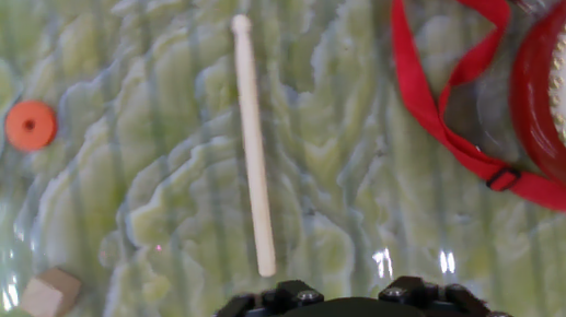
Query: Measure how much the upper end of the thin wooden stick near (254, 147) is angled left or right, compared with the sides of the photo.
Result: left by 6 deg
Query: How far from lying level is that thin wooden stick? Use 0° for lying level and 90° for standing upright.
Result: 0 deg
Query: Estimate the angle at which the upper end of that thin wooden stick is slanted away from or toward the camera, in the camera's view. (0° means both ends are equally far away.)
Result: 0 deg
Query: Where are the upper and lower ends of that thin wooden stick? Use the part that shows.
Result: (239, 15) and (267, 276)
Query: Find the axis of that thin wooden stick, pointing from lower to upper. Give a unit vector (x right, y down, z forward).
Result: [-0.10, -0.99, -0.04]
